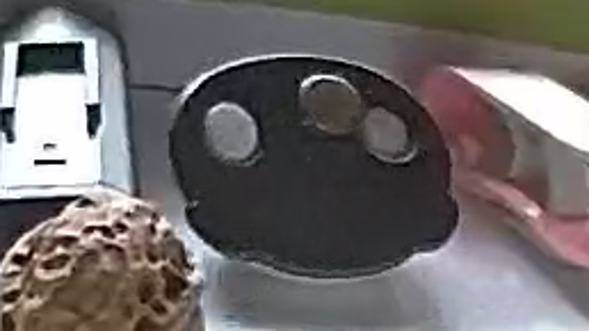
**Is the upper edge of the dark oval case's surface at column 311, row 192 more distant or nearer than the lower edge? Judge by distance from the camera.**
more distant

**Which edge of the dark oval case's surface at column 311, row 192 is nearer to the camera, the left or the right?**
the left edge

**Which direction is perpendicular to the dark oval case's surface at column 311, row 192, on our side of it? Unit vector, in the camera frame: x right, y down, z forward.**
(0.32, -0.45, -0.83)

